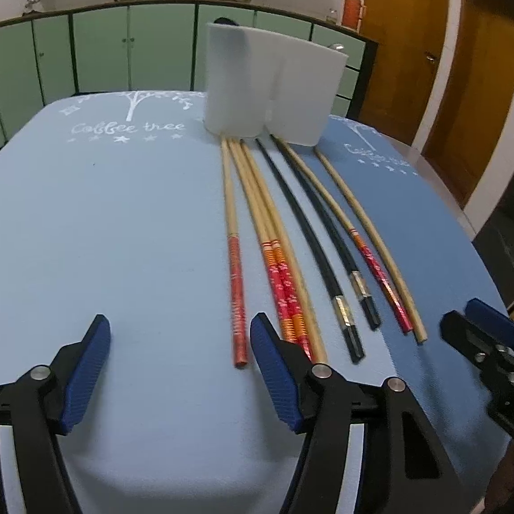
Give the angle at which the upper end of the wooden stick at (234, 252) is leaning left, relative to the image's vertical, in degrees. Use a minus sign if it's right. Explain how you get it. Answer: Ends: upper (222, 137); lower (239, 367)
Result: 4
